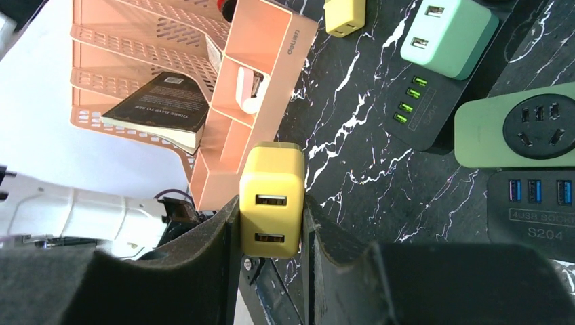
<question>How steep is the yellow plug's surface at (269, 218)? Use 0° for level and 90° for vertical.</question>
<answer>56°</answer>
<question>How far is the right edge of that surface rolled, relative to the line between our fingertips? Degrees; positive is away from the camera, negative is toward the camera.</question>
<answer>-3</answer>
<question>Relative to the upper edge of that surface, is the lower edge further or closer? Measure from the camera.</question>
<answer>Further</answer>
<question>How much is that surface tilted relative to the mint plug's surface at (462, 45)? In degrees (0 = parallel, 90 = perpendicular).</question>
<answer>29°</answer>
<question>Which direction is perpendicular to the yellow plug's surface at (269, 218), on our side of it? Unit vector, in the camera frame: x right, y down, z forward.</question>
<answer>[-0.04, 0.33, -0.94]</answer>
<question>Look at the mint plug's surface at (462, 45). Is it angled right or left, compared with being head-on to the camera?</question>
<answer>Right</answer>
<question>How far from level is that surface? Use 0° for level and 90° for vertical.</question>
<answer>85°</answer>
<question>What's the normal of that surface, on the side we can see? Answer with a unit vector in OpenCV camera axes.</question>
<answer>[0.39, 0.51, -0.77]</answer>
